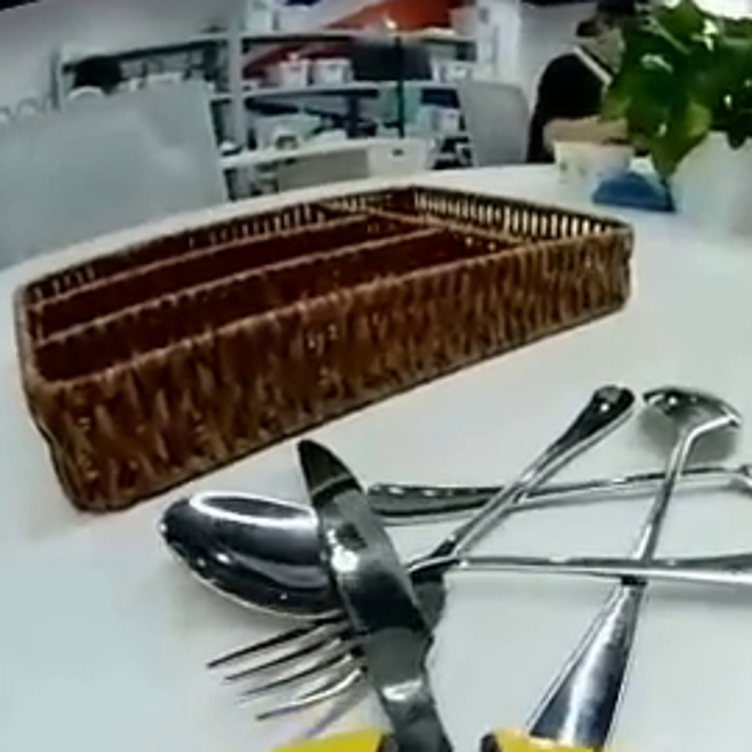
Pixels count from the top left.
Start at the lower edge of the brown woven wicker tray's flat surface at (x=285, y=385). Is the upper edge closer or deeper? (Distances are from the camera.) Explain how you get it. Normal (right, down, forward): (0.57, 0.29, -0.77)
Result: Closer.
